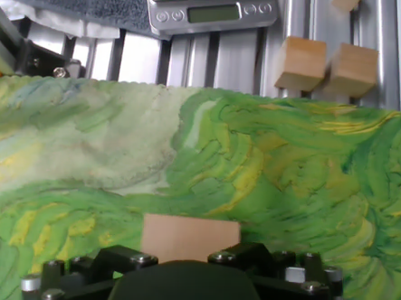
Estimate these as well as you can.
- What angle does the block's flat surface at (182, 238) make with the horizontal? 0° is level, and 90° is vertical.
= 1°
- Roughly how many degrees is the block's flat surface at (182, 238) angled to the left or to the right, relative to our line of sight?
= 1° right
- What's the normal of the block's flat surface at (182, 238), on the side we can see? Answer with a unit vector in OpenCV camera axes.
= x=0.06, y=-0.25, z=-0.97
